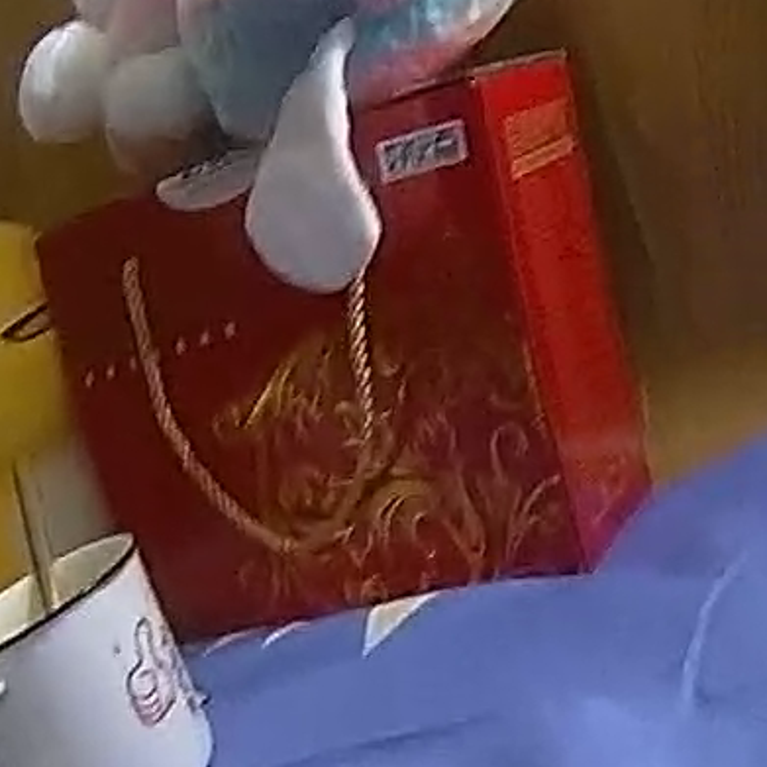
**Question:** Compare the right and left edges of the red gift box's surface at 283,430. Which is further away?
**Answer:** Left

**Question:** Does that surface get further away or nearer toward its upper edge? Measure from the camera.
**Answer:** Nearer

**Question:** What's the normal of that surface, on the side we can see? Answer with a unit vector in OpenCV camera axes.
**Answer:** x=-0.37, y=0.27, z=-0.89

